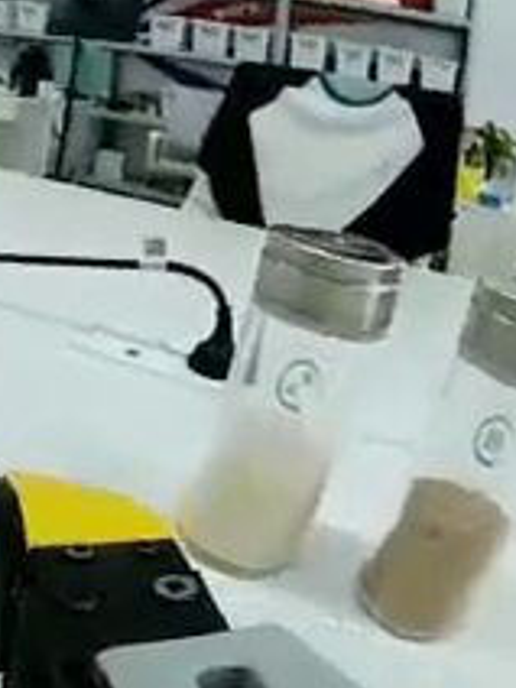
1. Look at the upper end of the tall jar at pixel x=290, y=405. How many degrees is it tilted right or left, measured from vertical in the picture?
17 deg right
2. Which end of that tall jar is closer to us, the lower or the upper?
Upper
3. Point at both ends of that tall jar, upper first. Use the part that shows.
x=333, y=232 and x=228, y=571
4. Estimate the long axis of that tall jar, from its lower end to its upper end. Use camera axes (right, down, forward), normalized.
(0.22, -0.93, -0.31)
